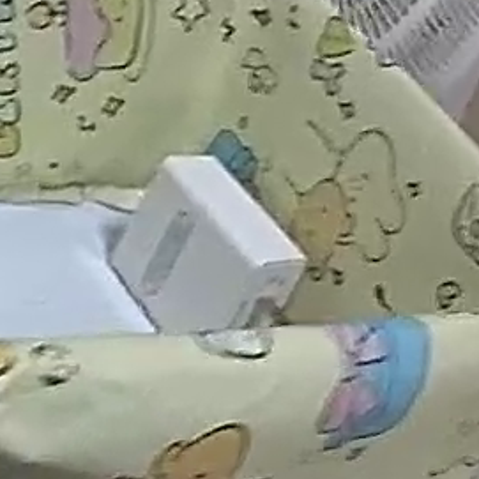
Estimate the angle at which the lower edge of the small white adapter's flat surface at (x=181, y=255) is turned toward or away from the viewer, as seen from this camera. 2 degrees away
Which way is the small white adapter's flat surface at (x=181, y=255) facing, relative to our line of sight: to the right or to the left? left
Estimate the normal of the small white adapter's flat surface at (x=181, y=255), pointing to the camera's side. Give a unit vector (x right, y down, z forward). [-0.58, 0.01, -0.82]
